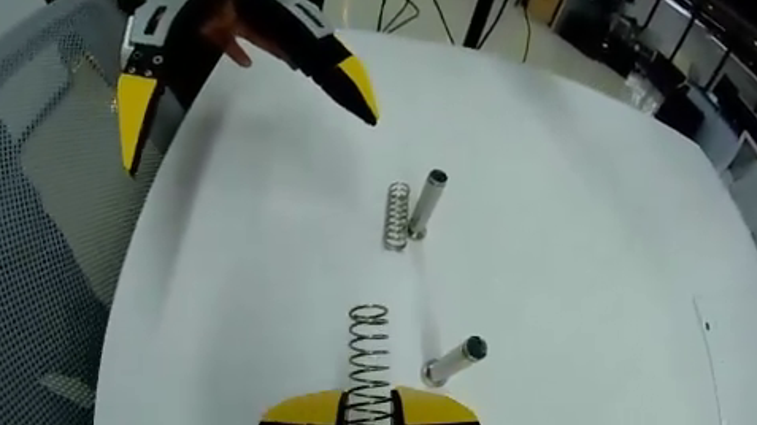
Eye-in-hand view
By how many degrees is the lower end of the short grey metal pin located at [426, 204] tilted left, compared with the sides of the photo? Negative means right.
22
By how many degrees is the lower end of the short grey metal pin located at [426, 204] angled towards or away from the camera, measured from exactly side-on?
away from the camera by 48°
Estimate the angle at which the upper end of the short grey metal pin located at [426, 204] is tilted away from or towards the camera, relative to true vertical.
towards the camera by 2°
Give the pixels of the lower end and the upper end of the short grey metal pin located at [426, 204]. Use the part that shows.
[412, 238] and [440, 170]
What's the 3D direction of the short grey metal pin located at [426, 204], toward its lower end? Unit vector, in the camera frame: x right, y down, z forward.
(-0.14, 0.61, 0.78)
